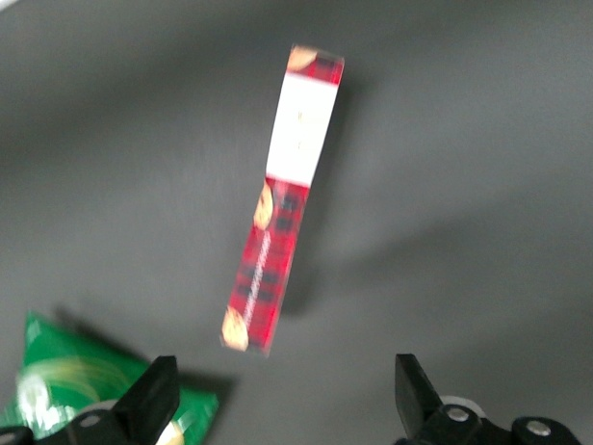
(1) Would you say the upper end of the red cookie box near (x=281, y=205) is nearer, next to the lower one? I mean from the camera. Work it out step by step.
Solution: Ends: upper (x=321, y=51); lower (x=243, y=351)
Axis, lower to upper (right, down, forward): (0.26, -0.95, -0.16)
Result: Yes.
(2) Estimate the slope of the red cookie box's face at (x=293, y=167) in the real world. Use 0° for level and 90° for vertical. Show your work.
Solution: Normal (right, down, forward): (-0.07, 0.14, -0.99)
Up: (-0.09, 0.15, -0.99)
Result: 1°.
